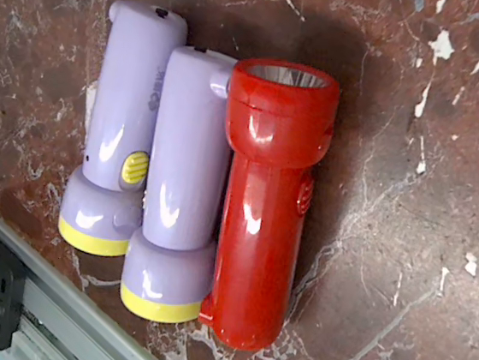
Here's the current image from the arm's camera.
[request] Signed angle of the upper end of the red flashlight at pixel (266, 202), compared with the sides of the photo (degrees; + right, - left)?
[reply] 11
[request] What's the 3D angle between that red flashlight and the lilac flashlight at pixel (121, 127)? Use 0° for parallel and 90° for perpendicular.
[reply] 9°
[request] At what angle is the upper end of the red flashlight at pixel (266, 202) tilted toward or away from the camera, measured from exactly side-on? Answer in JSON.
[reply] {"direction": "toward", "degrees": 30}
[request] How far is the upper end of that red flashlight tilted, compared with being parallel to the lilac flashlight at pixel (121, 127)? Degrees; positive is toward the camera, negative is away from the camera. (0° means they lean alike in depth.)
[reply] 7
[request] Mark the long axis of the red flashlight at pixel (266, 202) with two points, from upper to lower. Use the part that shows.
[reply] (293, 63) and (237, 349)
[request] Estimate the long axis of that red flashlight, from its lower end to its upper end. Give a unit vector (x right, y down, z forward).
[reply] [0.16, -0.88, -0.45]
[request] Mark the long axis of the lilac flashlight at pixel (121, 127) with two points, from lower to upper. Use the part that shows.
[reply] (91, 254) and (150, 4)
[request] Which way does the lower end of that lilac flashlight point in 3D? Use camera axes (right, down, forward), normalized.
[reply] [-0.27, 0.90, 0.35]
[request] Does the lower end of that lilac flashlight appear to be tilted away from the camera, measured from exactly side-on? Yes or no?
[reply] yes
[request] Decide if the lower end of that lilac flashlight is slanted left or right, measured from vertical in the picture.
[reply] left
